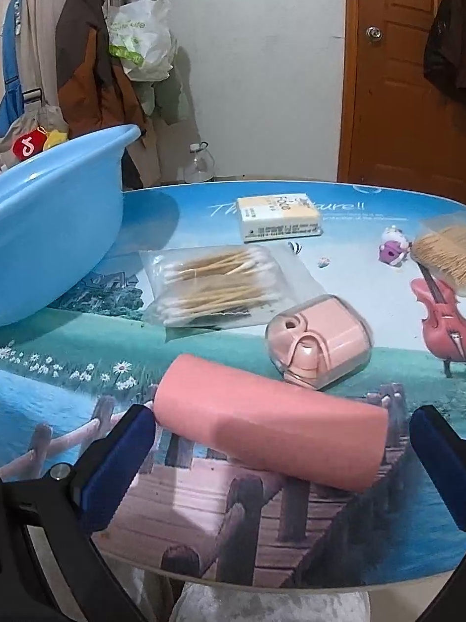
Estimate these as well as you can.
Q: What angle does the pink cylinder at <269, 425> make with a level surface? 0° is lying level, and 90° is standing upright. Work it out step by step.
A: Ends: left <159, 382>; right <382, 457>
Axis, right to left (right, down, forward): x=-0.89, y=-0.25, z=0.37
Up: x=-0.12, y=-0.72, z=-0.69
Result: 2°
